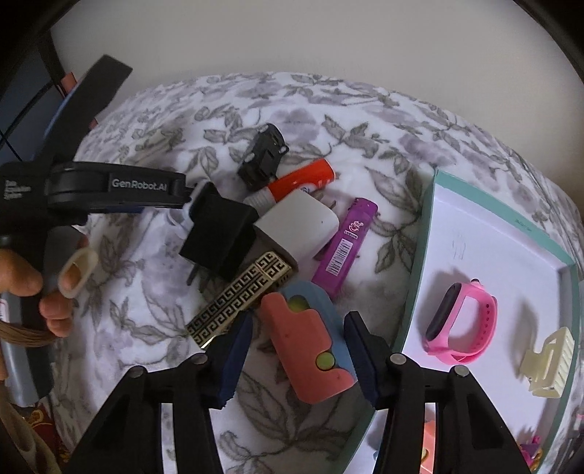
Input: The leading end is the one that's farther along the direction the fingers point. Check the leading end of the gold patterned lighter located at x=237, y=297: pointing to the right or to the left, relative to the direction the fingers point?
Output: right
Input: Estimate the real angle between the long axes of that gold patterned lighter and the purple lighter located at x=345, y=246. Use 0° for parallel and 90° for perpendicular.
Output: 16 degrees
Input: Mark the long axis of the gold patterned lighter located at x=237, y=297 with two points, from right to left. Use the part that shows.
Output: x=283, y=255 and x=193, y=339
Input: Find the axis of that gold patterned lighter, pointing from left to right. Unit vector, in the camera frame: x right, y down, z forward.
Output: x=0.71, y=-0.64, z=0.29
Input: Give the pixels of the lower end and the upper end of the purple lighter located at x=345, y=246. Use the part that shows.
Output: x=321, y=293 and x=367, y=199
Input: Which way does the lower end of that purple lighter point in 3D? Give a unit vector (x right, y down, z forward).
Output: x=-0.49, y=0.79, z=-0.38
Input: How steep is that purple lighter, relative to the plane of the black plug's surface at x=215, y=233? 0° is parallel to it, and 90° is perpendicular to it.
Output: 5 degrees
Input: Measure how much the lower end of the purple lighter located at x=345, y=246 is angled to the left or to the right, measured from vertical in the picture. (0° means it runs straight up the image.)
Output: left by 26 degrees
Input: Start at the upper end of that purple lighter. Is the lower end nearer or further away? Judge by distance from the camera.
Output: nearer
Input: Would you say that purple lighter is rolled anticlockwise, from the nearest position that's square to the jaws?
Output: no
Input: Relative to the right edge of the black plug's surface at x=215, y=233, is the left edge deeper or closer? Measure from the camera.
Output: deeper
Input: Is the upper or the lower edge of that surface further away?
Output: upper
